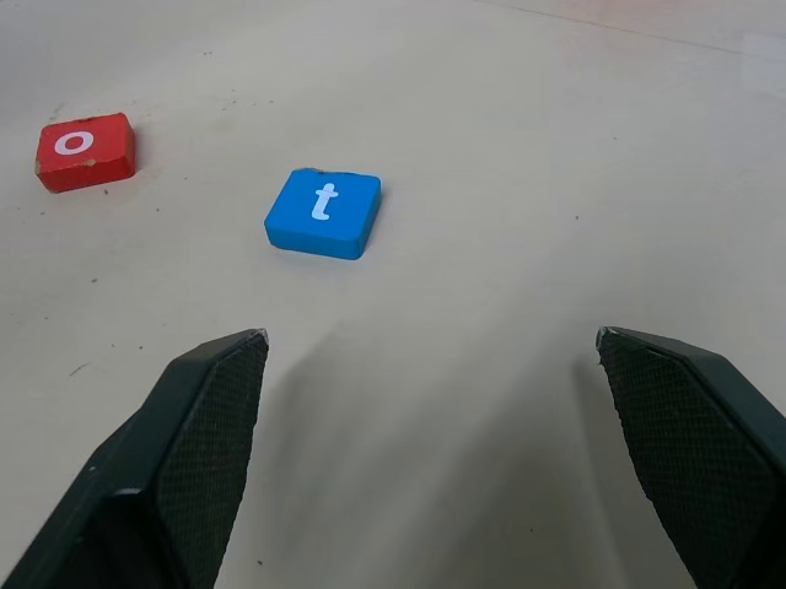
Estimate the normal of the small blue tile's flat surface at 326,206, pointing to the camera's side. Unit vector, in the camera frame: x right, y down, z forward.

x=0.00, y=-0.56, z=-0.83

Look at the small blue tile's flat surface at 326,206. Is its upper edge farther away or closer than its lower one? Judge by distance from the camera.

Farther away

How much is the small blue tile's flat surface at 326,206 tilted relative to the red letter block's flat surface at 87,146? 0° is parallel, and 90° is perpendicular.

4 deg

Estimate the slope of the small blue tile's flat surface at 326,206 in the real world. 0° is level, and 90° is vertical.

4 deg

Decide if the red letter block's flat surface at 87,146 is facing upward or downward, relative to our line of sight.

Upward

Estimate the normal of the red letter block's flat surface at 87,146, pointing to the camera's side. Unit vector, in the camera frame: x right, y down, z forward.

x=-0.04, y=-0.61, z=-0.79

